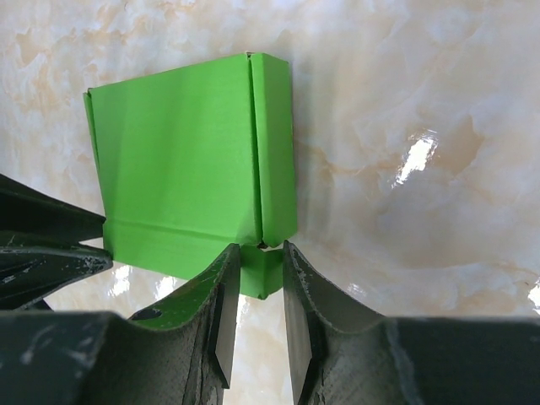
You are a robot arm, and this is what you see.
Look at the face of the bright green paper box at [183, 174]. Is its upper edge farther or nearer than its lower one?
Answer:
nearer
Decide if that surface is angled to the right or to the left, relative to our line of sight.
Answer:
left
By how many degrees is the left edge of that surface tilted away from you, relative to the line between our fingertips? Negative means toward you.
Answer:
33
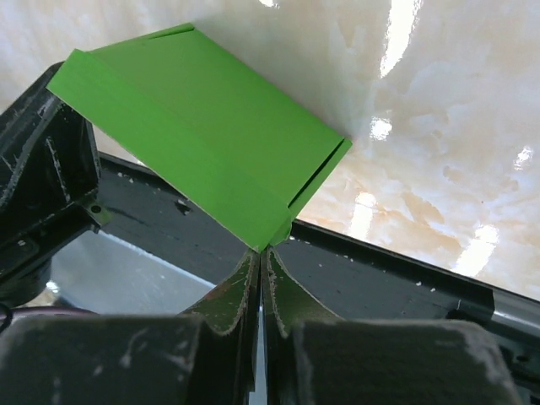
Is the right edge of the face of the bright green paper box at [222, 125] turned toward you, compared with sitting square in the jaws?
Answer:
no
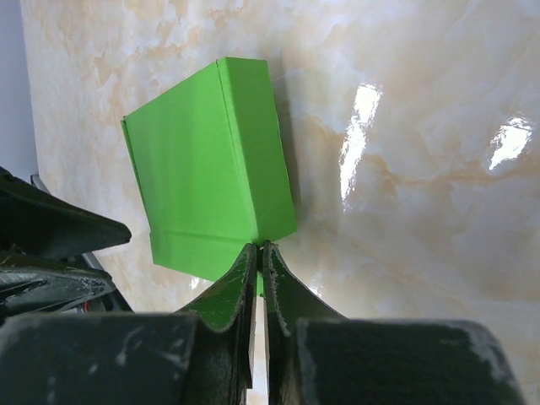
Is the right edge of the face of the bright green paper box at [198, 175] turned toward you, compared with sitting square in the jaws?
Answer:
yes
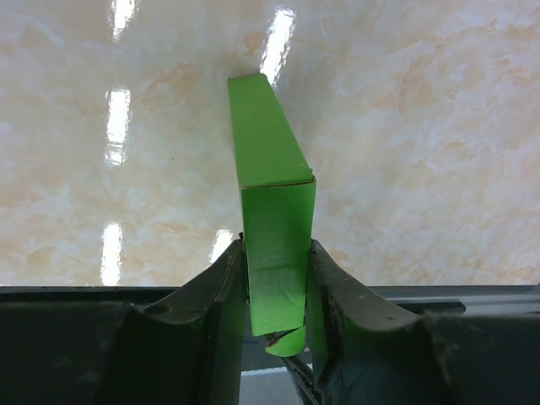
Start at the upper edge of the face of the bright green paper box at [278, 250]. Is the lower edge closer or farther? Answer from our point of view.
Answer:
farther
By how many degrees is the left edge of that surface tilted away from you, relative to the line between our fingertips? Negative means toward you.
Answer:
-11
